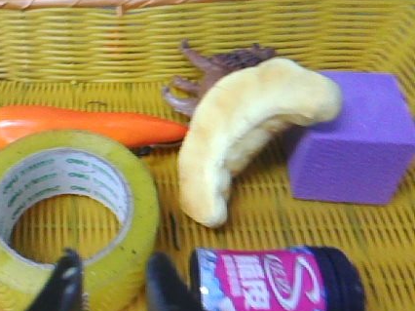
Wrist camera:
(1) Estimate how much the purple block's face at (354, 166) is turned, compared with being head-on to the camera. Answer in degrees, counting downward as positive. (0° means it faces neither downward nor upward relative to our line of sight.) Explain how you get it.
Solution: Normal (right, down, forward): x=-0.02, y=0.74, z=-0.68
Result: 49
